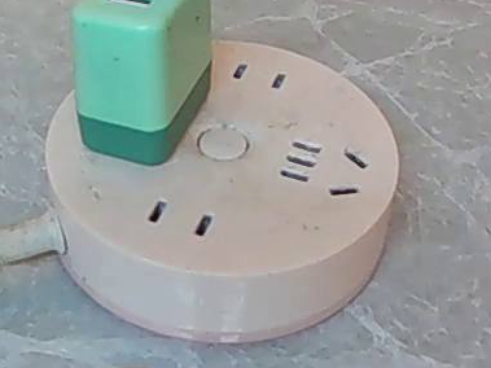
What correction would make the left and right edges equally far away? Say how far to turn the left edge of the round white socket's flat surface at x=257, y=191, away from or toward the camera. Turn it 7° away from the camera
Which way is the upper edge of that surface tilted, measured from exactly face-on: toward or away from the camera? Away from the camera
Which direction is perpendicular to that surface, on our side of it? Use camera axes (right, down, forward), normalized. x=0.07, y=-0.71, z=-0.70
